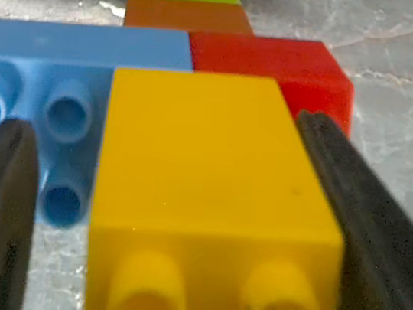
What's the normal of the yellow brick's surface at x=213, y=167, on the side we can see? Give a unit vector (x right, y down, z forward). x=0.10, y=-0.82, z=-0.57
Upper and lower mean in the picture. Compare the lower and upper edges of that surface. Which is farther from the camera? upper
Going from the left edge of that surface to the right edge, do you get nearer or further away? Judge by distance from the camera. further away
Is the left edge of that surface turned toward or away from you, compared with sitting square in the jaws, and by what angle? 4° toward
